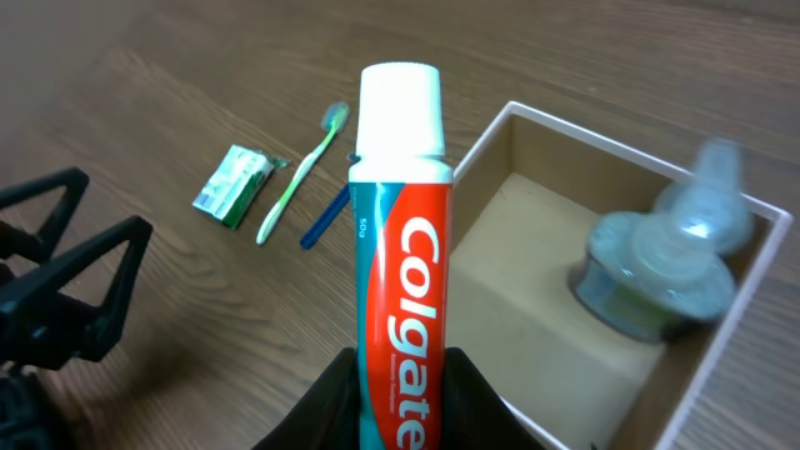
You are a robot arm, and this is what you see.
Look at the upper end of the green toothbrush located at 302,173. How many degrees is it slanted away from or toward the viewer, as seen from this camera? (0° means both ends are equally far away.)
15° away
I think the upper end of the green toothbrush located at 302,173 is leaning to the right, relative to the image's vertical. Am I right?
yes
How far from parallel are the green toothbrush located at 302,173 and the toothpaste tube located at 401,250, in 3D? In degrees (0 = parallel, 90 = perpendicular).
33°
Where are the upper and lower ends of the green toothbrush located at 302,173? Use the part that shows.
348,104 and 255,242
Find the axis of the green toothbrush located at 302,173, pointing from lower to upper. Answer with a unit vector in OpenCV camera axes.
x=0.48, y=-0.84, z=0.27
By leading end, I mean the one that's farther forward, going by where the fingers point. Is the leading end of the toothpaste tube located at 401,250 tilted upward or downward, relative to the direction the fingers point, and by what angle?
65° up
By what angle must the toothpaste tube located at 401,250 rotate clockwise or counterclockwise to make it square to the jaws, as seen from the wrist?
0°
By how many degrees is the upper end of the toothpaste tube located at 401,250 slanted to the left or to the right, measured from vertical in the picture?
0°
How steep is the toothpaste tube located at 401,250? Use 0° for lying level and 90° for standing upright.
24°
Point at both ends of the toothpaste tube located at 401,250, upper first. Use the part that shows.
402,63 and 400,449
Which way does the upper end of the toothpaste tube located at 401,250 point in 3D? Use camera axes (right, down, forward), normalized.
x=0.01, y=-1.00, z=0.01
